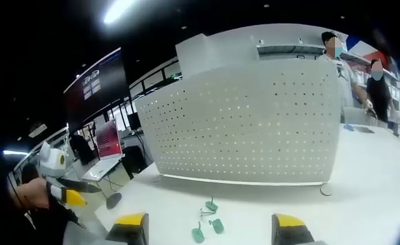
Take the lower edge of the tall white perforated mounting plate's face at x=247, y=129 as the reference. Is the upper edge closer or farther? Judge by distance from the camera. Closer.
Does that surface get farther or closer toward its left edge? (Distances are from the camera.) Farther.
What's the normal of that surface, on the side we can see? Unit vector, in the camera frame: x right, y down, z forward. x=-0.45, y=0.26, z=-0.85
